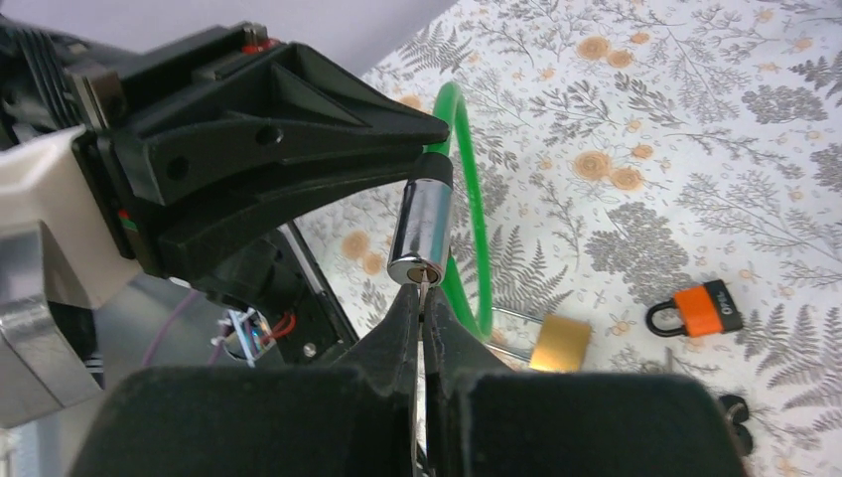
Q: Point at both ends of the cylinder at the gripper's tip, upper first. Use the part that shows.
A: (433, 153) and (415, 286)
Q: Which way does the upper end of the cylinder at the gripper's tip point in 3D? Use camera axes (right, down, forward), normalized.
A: (0.12, -0.82, 0.56)
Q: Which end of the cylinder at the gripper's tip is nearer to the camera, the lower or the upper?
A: lower
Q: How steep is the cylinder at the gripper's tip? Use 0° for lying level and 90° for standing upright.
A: 10 degrees
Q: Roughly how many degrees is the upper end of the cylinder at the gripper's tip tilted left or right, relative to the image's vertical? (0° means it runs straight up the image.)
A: 8 degrees right
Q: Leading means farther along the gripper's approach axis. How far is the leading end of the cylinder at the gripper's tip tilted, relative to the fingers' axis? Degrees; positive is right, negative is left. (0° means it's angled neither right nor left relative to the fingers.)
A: 6
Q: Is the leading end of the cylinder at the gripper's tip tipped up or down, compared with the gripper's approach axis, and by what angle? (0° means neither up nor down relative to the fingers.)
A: 6 degrees up
